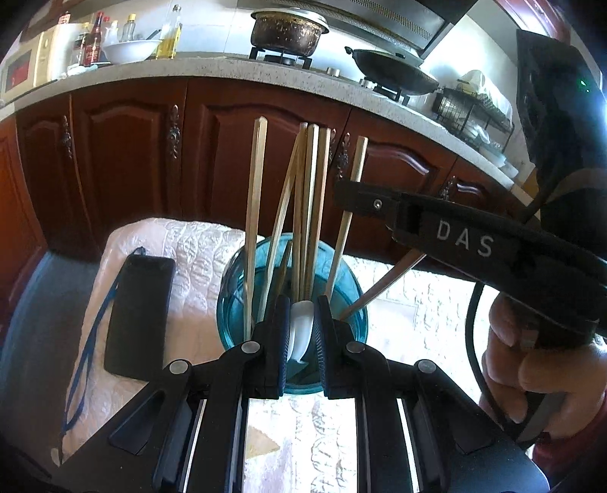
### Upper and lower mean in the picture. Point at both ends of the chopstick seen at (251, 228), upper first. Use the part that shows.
(262, 116) and (248, 340)

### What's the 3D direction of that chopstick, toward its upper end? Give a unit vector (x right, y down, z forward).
(0.16, -0.87, -0.46)

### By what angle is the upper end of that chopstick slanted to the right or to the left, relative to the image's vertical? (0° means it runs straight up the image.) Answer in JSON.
{"direction": "right", "degrees": 4}

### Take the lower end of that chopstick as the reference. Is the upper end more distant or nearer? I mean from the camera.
Nearer.

